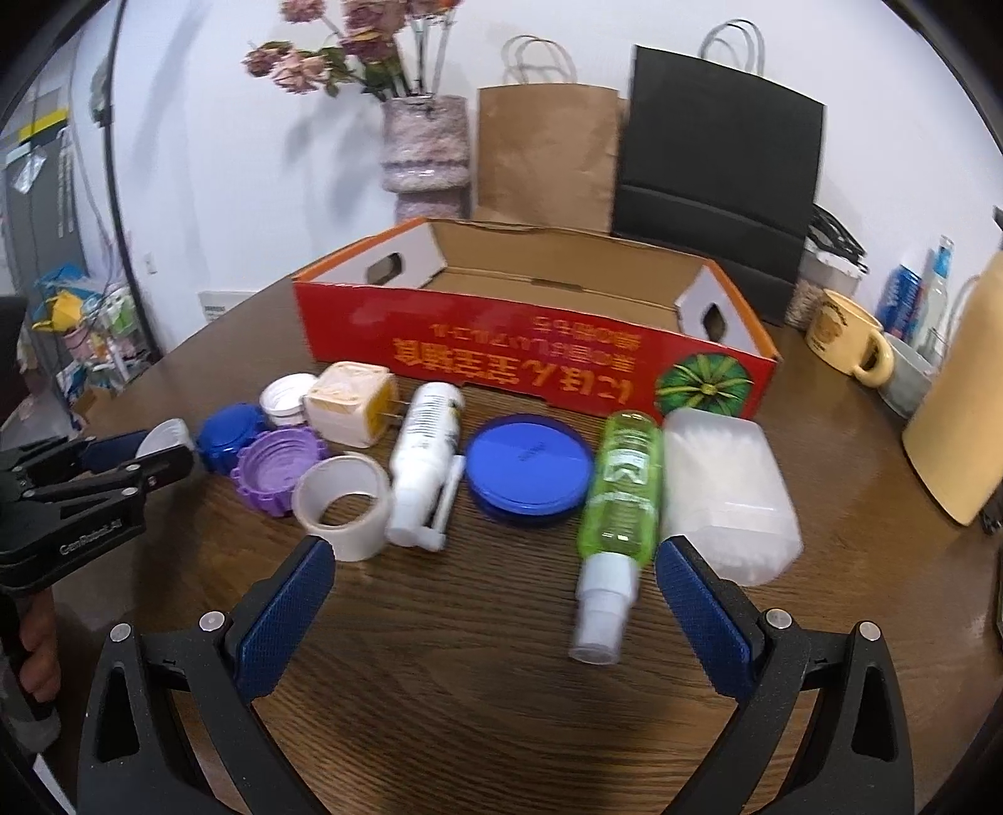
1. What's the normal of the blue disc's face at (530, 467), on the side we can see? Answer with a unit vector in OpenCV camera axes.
(0.07, -0.76, -0.64)
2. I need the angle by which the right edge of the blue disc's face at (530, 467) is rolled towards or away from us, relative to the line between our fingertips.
away from us by 3 deg
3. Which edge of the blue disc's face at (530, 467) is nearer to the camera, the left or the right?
the left edge
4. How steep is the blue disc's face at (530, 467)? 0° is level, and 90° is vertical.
2 deg
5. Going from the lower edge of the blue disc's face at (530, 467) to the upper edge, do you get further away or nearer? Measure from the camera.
further away
